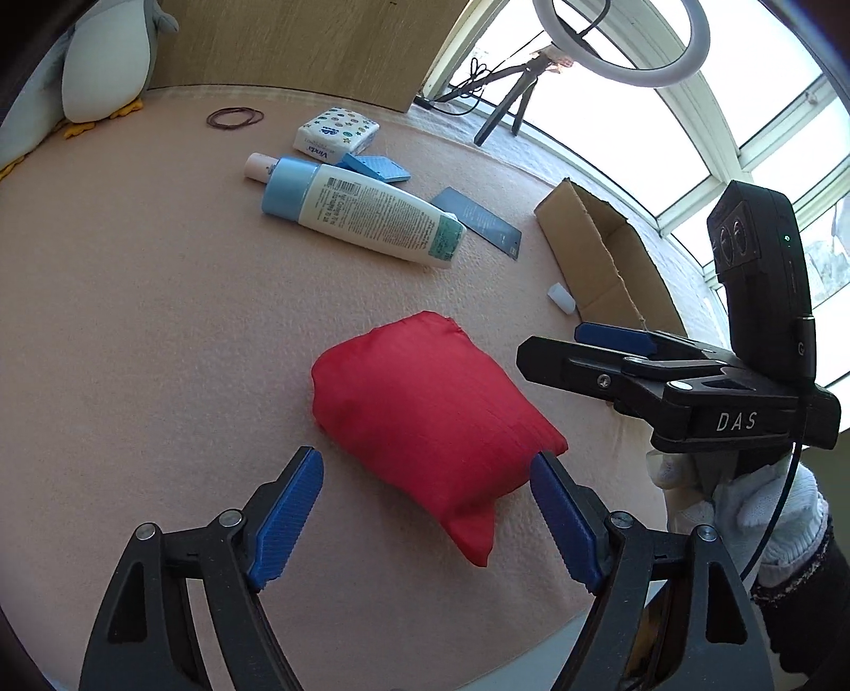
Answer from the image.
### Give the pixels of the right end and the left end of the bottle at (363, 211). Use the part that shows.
(458, 249) and (267, 181)

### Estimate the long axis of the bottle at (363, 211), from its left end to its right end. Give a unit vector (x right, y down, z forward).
[0.89, 0.28, 0.36]

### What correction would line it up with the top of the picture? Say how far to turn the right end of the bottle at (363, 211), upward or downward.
Turn it up by 20 degrees.

